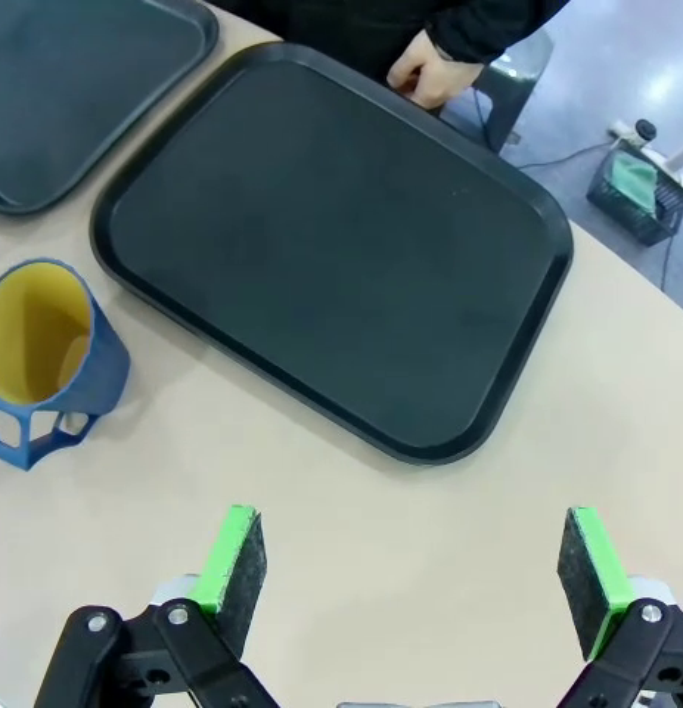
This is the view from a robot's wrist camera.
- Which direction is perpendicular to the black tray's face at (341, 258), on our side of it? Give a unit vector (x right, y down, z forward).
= (0.13, -0.21, -0.97)
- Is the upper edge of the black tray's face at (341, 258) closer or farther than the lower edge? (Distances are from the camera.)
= Farther.
